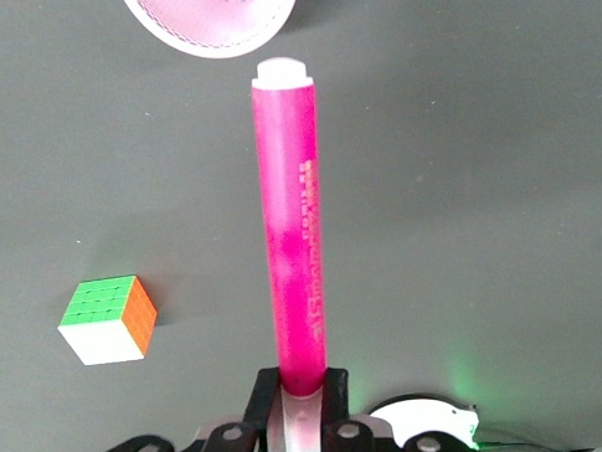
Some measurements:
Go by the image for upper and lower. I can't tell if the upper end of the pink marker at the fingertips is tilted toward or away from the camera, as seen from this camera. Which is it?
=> toward
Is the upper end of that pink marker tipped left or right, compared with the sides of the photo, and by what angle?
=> left by 4°
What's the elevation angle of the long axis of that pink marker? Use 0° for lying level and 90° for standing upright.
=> 15°
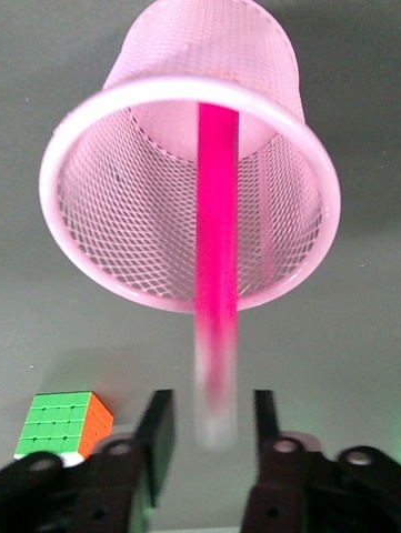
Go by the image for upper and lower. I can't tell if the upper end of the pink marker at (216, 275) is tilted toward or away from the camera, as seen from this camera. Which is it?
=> toward
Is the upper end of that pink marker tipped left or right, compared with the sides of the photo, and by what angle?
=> right by 1°
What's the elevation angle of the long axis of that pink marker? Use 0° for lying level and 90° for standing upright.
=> 33°
